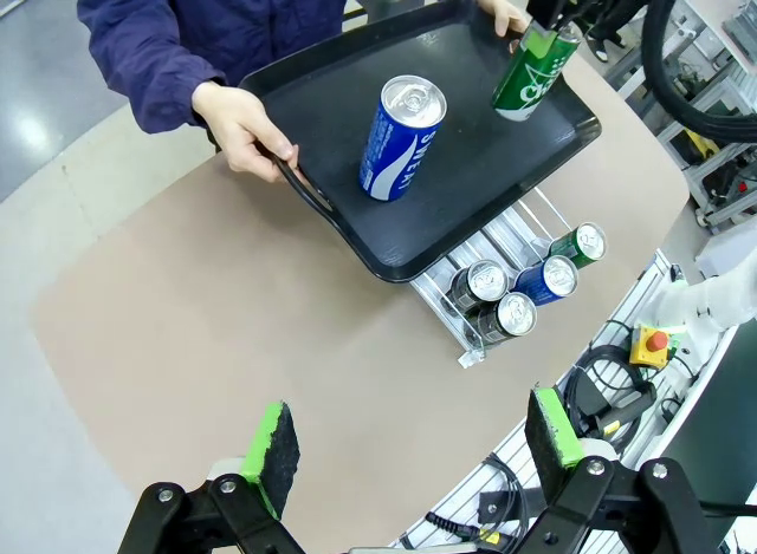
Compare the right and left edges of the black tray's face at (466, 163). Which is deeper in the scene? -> Right.
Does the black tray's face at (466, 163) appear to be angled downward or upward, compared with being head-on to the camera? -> Up.
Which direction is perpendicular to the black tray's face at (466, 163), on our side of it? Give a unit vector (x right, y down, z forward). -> [0.17, -0.25, -0.95]
